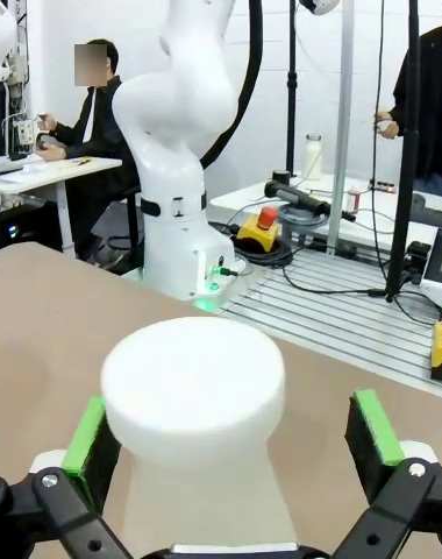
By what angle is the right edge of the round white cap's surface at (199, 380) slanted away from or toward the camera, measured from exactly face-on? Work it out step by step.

Normal (right, down, forward): (-0.03, -0.90, -0.44)
Result: Toward by 6°

